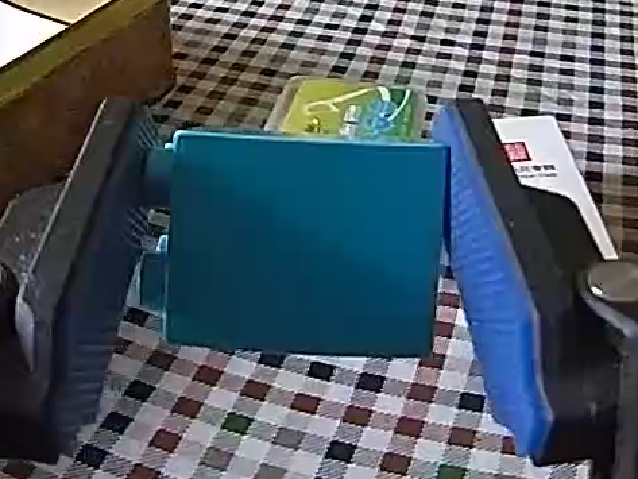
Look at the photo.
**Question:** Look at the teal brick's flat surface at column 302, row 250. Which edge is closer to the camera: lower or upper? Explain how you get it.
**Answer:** Normal (right, down, forward): x=0.01, y=0.26, z=-0.96
Result: the upper edge

